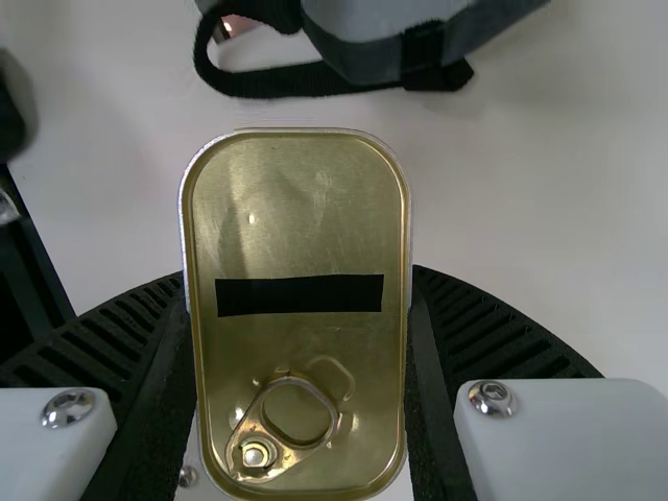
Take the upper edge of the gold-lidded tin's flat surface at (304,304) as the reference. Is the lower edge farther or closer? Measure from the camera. farther
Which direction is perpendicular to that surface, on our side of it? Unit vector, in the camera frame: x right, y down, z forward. [0.03, 0.10, -0.99]
